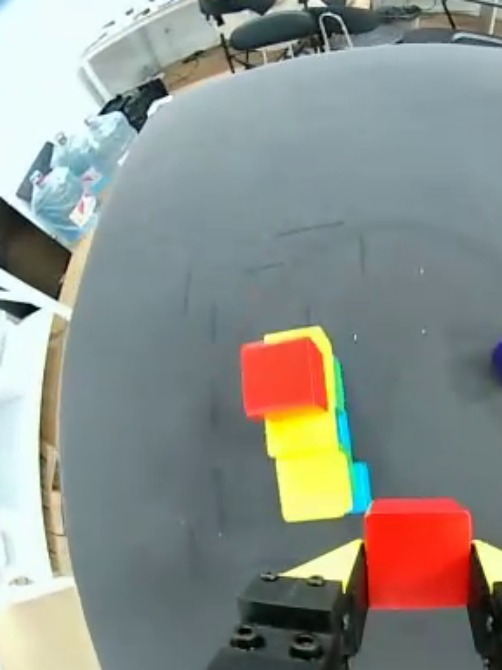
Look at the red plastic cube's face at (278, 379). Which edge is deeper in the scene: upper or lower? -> Upper.
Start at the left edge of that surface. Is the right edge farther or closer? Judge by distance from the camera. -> Closer.
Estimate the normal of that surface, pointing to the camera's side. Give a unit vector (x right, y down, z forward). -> x=-0.39, y=-0.33, z=-0.86
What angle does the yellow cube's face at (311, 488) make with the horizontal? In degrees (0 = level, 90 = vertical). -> 2 deg.
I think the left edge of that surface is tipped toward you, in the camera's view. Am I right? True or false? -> False.
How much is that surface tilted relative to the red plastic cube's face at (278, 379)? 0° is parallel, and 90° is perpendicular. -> 2 deg.
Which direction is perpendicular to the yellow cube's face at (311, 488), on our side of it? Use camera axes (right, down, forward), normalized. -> x=-0.38, y=-0.36, z=-0.85
